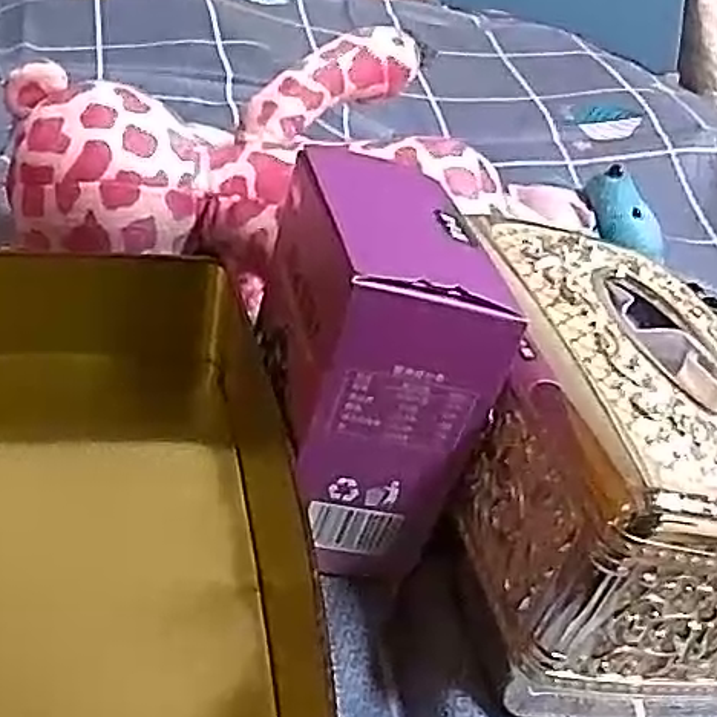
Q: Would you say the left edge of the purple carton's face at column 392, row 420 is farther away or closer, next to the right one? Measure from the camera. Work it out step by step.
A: Normal (right, down, forward): x=0.18, y=0.55, z=-0.82
Result: Closer.
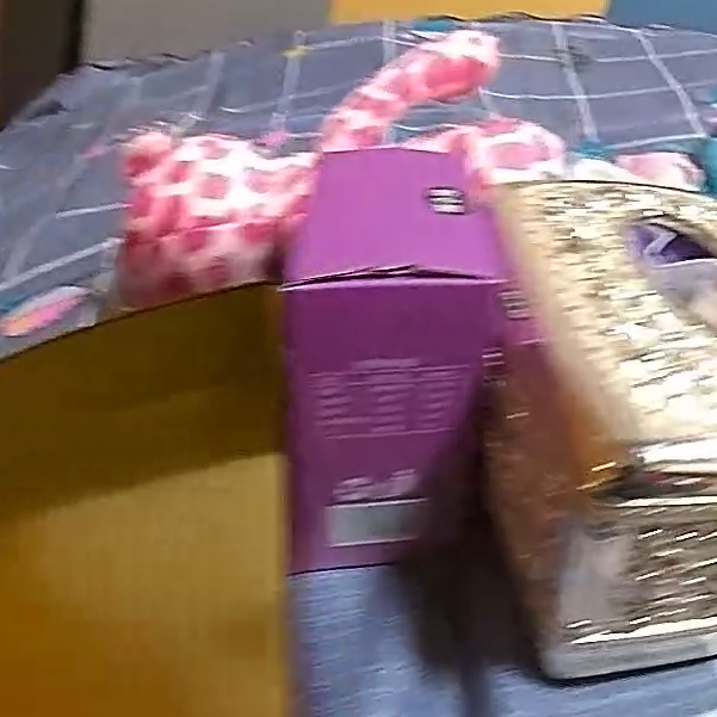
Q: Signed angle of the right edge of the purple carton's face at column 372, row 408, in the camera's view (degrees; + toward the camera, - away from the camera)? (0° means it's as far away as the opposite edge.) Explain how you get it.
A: Normal (right, down, forward): x=0.02, y=0.56, z=-0.83
Result: -4
